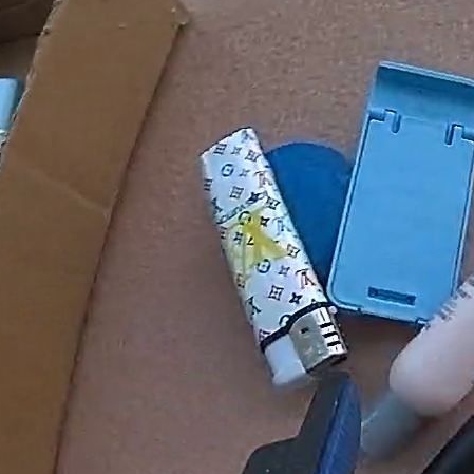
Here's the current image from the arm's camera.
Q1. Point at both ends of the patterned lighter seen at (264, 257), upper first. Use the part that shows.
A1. (220, 136) and (312, 377)

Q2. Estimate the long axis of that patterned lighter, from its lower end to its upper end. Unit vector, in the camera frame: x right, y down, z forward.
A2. [-0.30, -0.82, 0.49]

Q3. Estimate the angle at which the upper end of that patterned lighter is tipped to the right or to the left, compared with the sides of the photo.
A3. 21 degrees to the left

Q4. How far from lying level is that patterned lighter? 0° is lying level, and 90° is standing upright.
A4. 3 degrees

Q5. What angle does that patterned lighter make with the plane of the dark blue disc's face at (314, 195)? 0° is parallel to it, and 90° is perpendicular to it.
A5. 3 degrees

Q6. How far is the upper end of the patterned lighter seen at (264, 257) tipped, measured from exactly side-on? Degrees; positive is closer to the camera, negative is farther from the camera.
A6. -28

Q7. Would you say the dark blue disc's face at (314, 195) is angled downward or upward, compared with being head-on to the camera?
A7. upward

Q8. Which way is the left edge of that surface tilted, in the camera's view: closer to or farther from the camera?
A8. farther from the camera

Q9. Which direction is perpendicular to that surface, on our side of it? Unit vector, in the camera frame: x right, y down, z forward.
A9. [-0.49, -0.37, -0.79]

